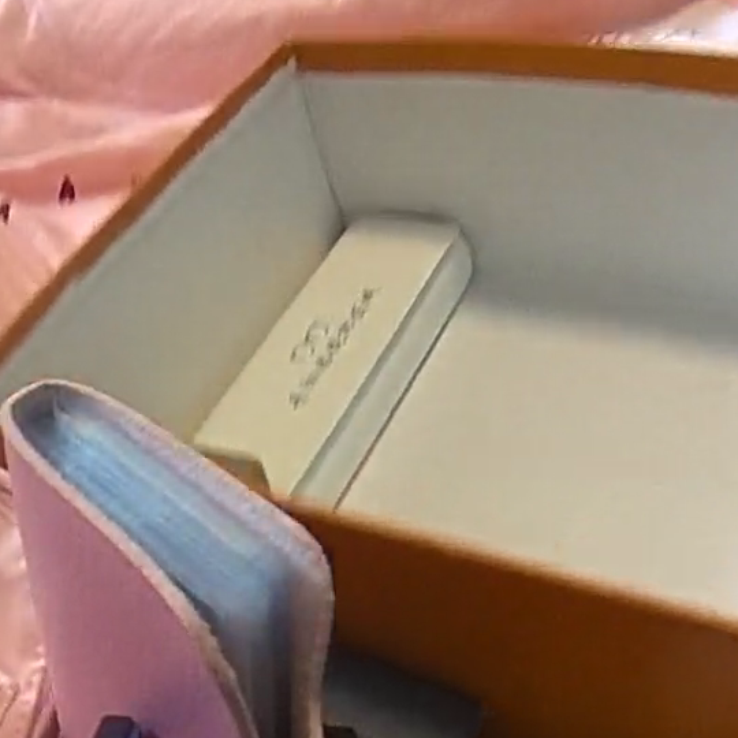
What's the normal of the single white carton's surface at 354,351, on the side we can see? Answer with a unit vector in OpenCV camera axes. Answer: x=-0.27, y=-0.70, z=-0.66
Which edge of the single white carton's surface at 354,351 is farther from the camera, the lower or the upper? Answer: The upper edge.
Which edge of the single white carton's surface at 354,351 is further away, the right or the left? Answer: The left edge.
